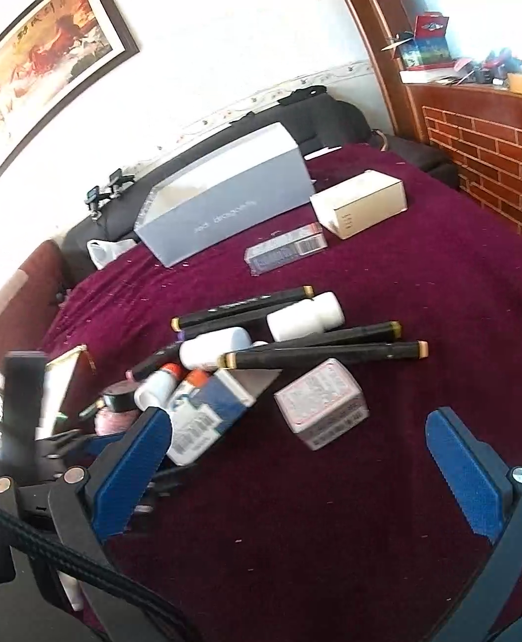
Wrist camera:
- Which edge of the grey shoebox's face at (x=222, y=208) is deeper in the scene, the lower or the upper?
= Lower.
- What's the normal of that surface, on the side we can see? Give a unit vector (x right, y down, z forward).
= [0.13, 0.77, -0.63]
